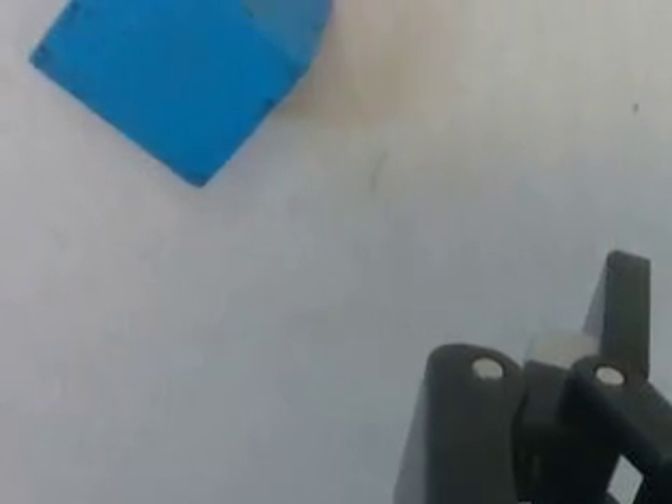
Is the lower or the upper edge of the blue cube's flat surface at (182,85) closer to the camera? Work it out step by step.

Normal (right, down, forward): (-0.15, 0.52, -0.84)
Result: Upper

